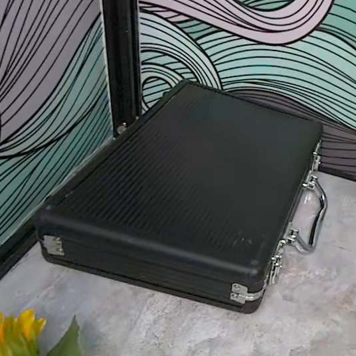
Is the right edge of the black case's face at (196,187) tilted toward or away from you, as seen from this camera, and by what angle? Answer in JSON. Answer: {"direction": "toward", "degrees": 1}
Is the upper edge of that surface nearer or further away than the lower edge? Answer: Further away.
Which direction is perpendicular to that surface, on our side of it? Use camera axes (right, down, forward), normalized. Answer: [-0.03, -0.78, -0.62]
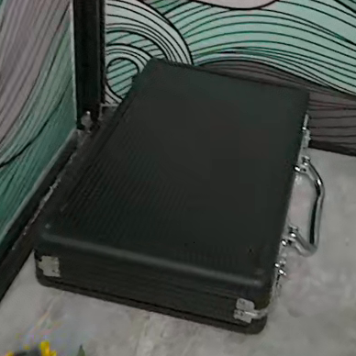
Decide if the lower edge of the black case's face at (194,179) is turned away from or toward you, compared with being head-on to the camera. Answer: Toward.
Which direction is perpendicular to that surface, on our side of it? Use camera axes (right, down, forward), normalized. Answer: [0.01, -0.74, -0.67]
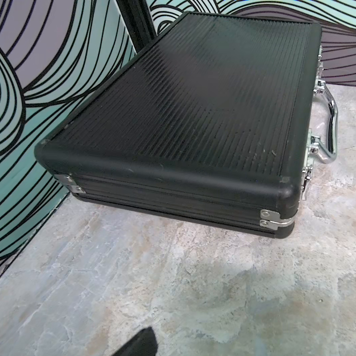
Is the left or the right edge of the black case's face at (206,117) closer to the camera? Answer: The right edge.
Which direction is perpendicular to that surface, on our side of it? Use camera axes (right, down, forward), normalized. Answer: [-0.30, -0.66, -0.69]
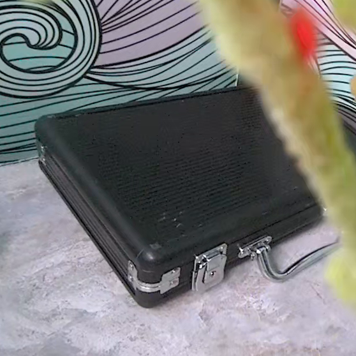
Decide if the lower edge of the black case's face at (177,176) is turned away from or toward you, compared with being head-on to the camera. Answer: Toward.
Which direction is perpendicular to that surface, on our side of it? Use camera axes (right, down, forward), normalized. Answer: [0.07, -0.76, -0.64]
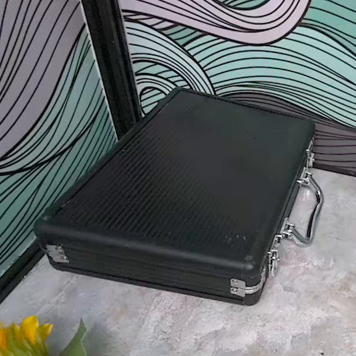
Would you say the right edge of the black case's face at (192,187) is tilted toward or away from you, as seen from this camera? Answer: Toward.
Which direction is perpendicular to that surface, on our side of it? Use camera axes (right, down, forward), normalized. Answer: [-0.12, -0.79, -0.61]
